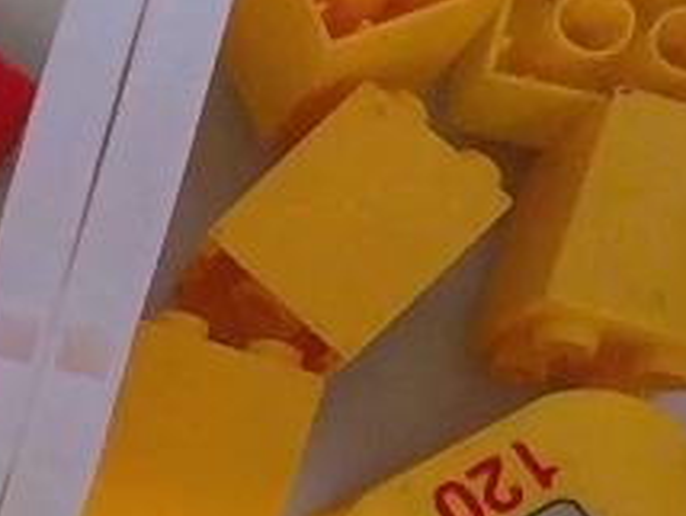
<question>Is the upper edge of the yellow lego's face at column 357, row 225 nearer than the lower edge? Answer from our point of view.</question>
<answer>no</answer>
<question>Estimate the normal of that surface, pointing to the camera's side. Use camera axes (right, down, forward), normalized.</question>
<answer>[0.29, -0.32, -0.90]</answer>
